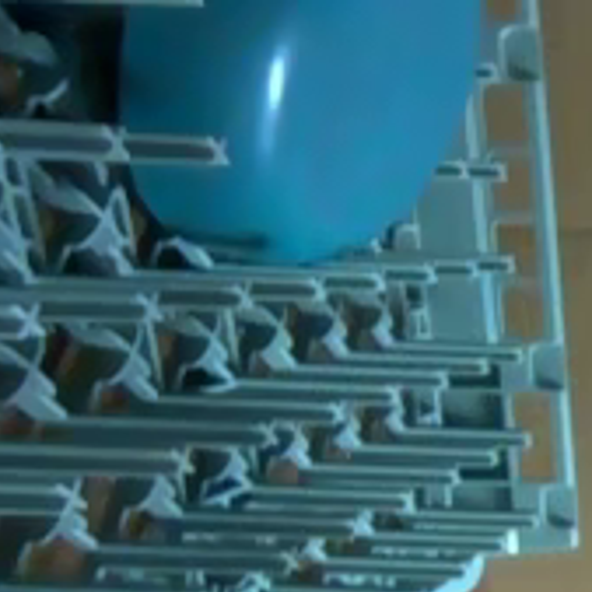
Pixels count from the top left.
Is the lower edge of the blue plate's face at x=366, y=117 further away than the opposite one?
Yes
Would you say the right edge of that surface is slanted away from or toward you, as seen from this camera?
Away from me
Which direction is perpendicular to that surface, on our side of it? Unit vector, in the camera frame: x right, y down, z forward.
x=0.77, y=0.42, z=-0.48
